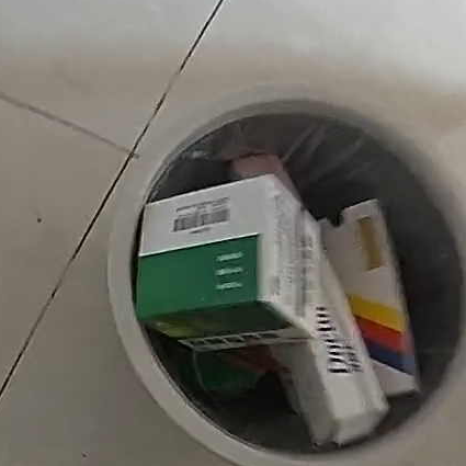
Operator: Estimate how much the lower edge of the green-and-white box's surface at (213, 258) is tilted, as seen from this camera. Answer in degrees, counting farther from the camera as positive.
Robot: -23
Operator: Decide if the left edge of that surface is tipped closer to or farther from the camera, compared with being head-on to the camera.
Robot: Farther from the camera.
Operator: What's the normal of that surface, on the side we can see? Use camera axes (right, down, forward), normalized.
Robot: x=-0.43, y=-0.37, z=-0.82
